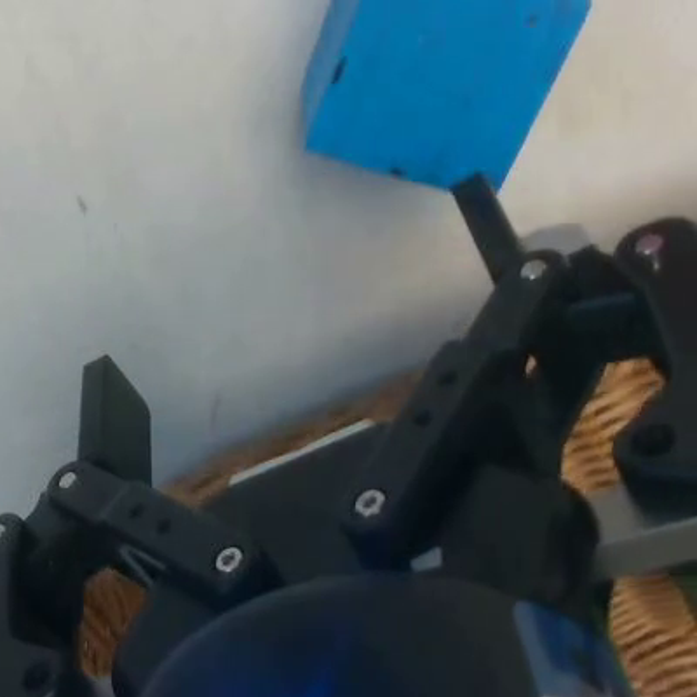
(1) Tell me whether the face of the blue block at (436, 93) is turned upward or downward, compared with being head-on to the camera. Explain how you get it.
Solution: Normal (right, down, forward): [0.05, 0.53, -0.84]
Result: downward
